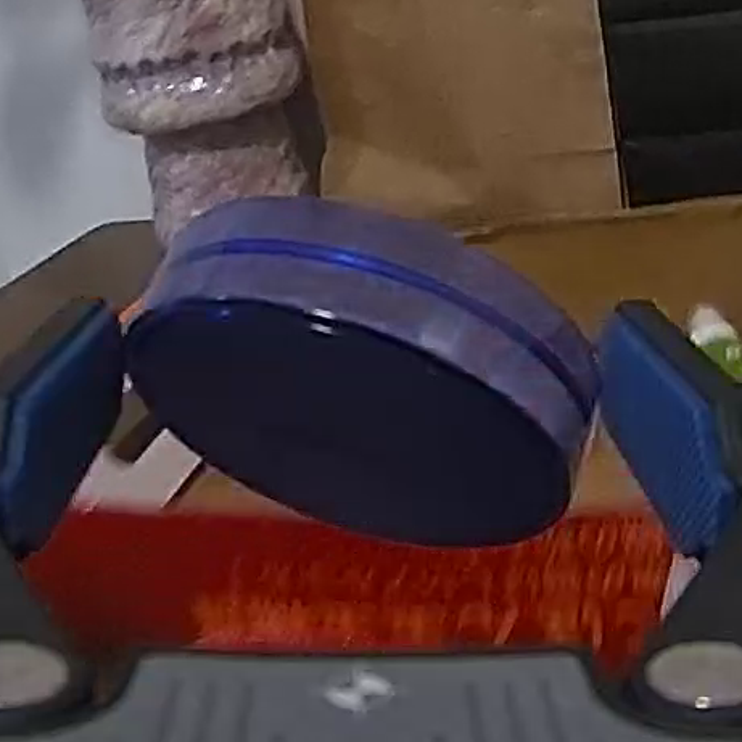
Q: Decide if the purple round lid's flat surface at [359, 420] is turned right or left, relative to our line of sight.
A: Left.
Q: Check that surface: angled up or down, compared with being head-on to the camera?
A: Down.
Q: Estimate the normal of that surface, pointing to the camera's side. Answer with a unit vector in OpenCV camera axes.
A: x=-0.28, y=0.72, z=-0.64
